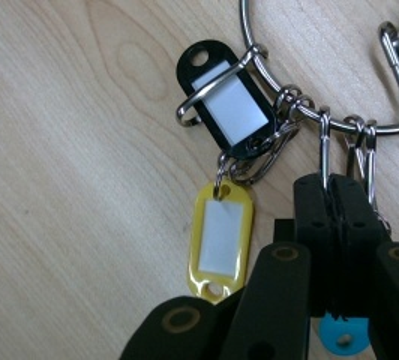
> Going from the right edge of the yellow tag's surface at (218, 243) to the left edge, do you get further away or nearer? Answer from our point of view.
Further away.
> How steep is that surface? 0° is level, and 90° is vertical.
0°.
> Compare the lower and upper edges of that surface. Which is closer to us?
The upper edge.
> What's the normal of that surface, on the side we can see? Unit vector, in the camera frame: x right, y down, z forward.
(-0.32, 0.09, -0.94)
